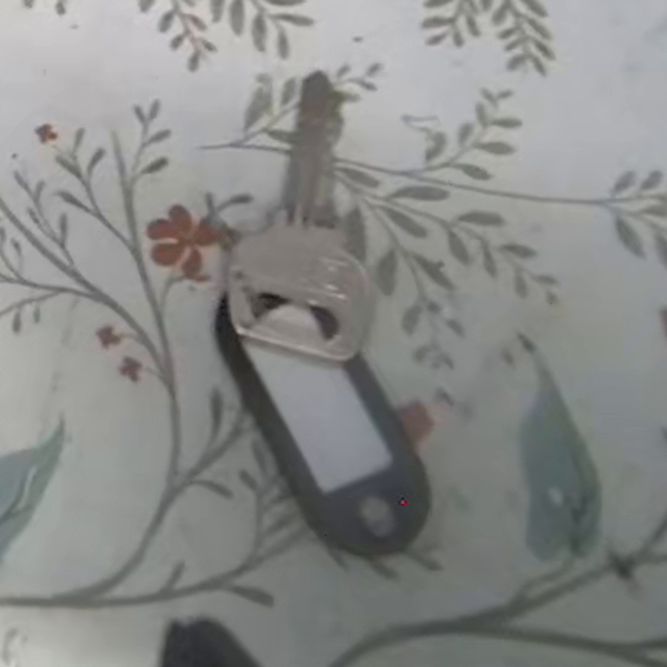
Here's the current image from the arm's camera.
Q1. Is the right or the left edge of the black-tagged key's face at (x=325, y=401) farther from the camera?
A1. right

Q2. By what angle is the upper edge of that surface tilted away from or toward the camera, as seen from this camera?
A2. away by 4°

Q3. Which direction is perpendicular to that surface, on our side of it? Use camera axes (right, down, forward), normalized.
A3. [0.28, -0.12, -0.95]

